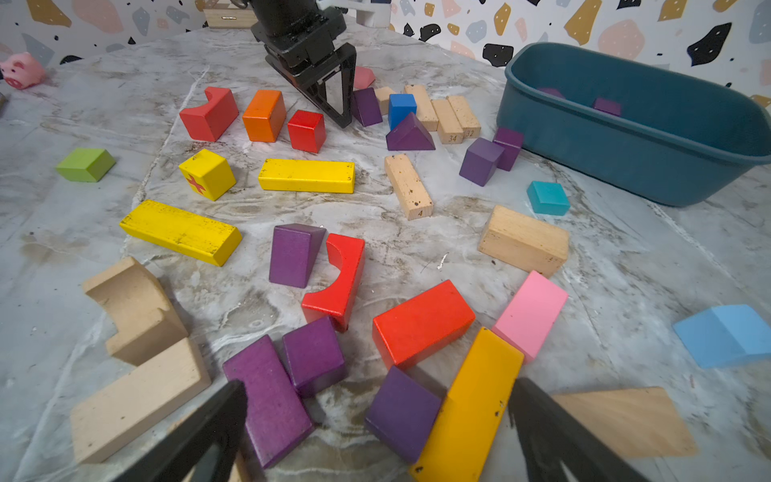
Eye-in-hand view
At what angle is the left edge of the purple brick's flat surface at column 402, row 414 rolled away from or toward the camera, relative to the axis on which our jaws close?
toward by 2 degrees

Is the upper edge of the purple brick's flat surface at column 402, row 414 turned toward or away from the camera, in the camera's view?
away

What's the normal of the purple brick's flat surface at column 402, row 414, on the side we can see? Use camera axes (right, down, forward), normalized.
(0.04, -0.63, -0.78)

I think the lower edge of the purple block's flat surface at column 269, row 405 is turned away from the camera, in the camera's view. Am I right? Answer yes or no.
no

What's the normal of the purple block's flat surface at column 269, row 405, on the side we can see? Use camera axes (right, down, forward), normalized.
(0.01, -0.61, -0.80)

